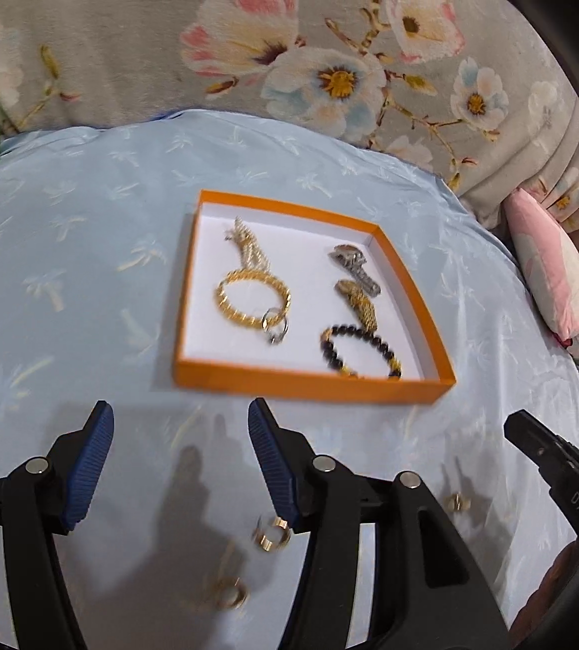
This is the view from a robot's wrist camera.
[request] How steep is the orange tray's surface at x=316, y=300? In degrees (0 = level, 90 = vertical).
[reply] 0°
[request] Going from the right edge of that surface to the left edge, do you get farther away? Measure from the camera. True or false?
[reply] false
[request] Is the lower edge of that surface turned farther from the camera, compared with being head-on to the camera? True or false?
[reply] false
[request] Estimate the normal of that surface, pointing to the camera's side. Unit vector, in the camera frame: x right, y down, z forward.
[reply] [0.31, -0.63, -0.71]
